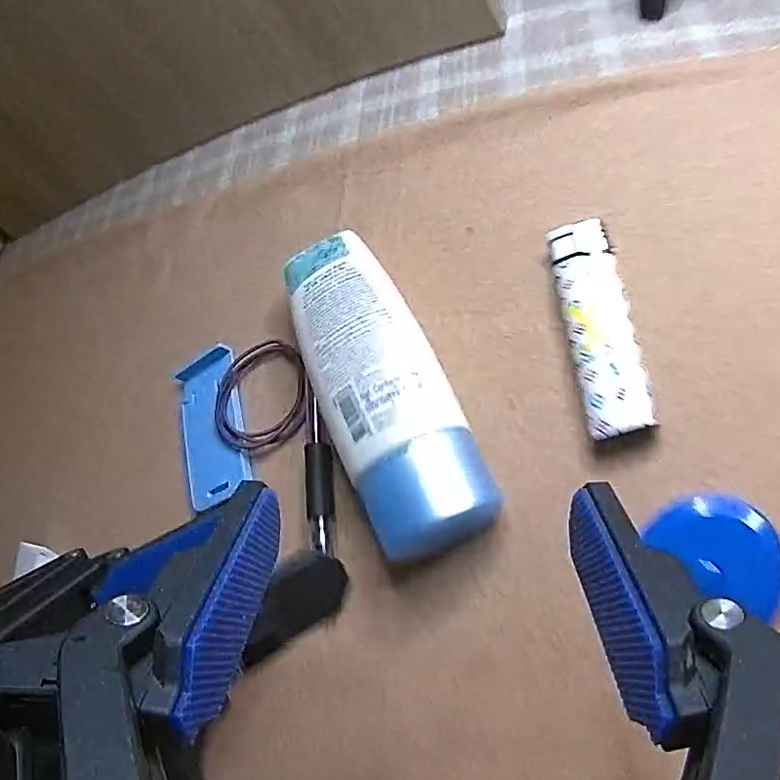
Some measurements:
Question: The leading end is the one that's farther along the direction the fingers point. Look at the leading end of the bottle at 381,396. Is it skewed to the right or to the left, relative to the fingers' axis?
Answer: left

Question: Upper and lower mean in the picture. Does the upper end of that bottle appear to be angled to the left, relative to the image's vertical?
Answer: yes

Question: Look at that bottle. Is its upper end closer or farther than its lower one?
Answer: farther

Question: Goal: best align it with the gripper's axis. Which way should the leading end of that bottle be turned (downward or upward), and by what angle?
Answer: turn it down by 36°

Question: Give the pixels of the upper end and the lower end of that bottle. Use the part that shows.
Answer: 312,245 and 453,545

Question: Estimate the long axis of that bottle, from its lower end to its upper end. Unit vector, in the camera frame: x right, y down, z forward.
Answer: [-0.37, -0.77, 0.53]

